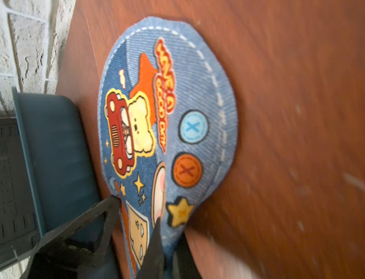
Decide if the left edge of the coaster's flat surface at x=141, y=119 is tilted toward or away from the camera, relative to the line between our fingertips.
Away.
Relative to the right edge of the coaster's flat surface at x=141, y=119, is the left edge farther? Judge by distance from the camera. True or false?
True.
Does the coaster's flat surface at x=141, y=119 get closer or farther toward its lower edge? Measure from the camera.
Farther.
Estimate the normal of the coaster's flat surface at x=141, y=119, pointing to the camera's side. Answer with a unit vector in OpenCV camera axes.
x=-0.71, y=0.17, z=-0.69
